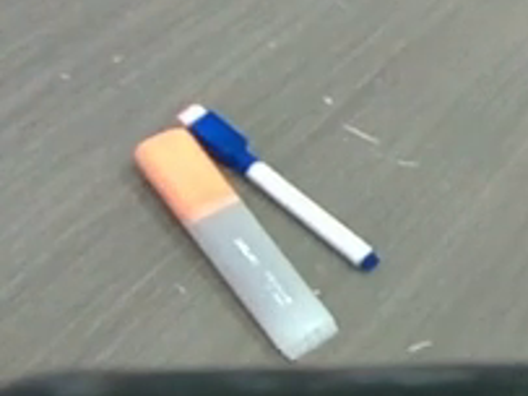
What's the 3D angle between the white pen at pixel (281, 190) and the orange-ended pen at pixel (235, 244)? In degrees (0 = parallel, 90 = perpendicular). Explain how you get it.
Ends: right (374, 266); left (183, 110)
Axis, left to right (right, down, forward): [0.70, 0.65, -0.31]
Other ends: upper (152, 136); lower (315, 347)
Other axis, lower to upper: [-0.54, -0.76, 0.38]
Result: 12 degrees
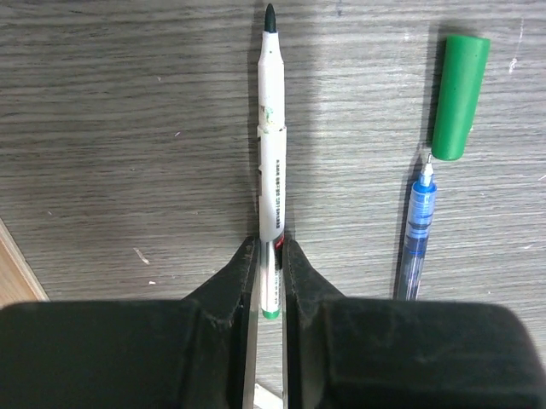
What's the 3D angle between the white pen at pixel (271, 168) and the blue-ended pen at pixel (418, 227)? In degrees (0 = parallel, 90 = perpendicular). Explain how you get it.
Ends: lower (270, 318); upper (272, 3)
Axis, upper to lower (right, down, forward): [-0.01, 0.85, 0.53]
Other ends: upper (430, 154); lower (406, 301)
Other axis, lower to upper: [-0.11, -0.82, -0.55]
Result: 7 degrees
